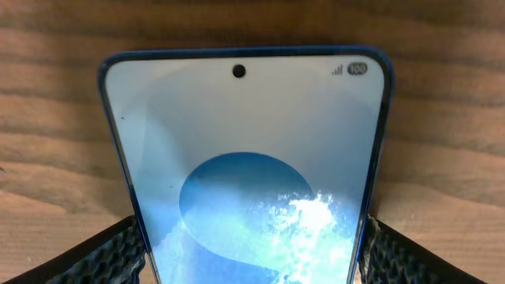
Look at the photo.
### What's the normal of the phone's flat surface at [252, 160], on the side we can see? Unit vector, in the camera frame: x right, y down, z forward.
x=-0.04, y=0.40, z=-0.92

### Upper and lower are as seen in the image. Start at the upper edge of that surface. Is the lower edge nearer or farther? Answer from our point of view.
Farther

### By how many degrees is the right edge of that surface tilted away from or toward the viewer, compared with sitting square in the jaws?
2° toward the viewer

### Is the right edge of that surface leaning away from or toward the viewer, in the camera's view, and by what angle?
2° toward the viewer

